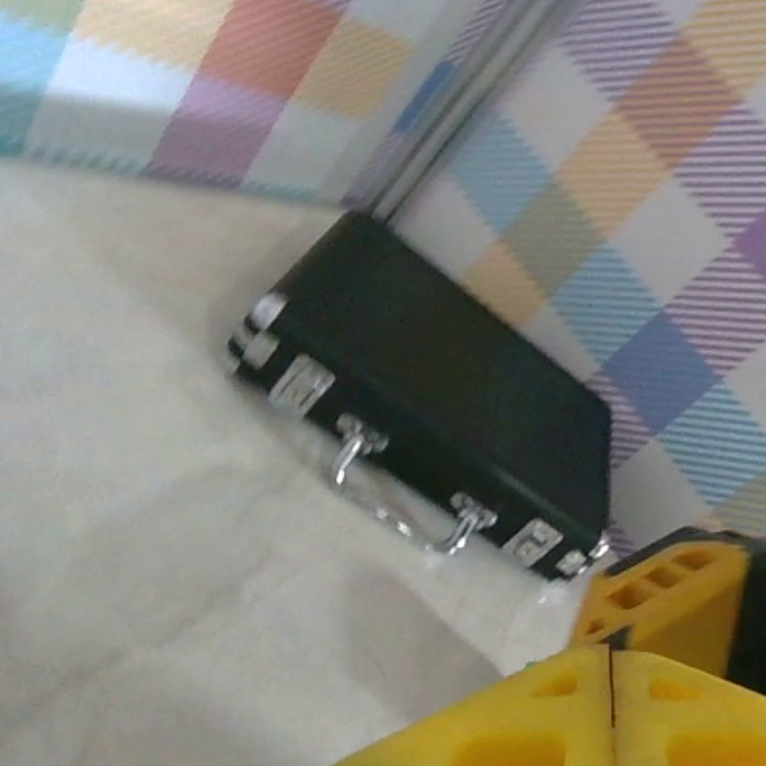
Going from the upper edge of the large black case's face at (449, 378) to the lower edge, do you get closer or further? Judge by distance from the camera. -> closer
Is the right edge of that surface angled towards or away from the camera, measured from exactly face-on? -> away from the camera
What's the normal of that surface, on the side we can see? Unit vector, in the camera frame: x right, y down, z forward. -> x=0.54, y=-0.62, z=-0.56
